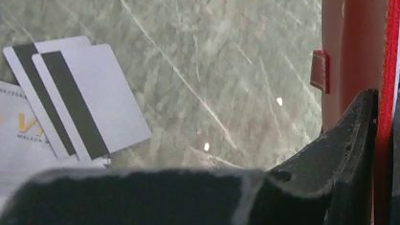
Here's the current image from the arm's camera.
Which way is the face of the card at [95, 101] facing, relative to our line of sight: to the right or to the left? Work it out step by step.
Normal (right, down, forward): (0.54, -0.32, -0.78)
Result: To the right.
